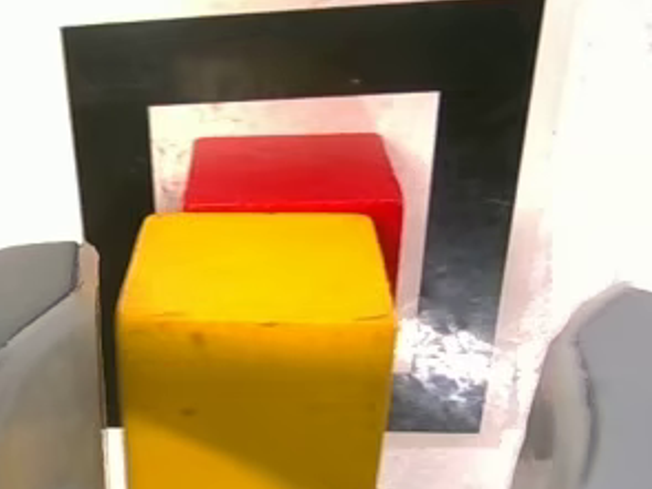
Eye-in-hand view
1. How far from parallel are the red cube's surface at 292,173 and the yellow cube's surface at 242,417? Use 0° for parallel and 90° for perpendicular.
85 degrees
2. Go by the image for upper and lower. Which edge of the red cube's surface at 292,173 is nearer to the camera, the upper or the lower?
the lower edge
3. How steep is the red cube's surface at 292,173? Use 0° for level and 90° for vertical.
90 degrees
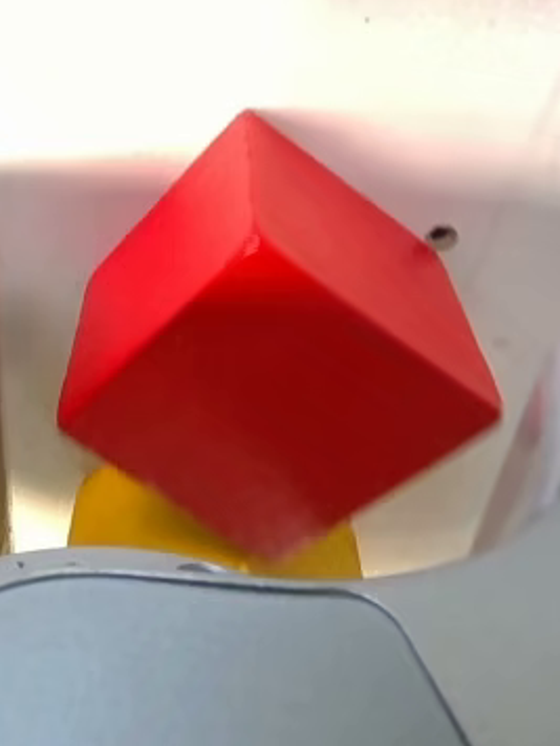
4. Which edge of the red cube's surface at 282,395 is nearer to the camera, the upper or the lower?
the upper edge
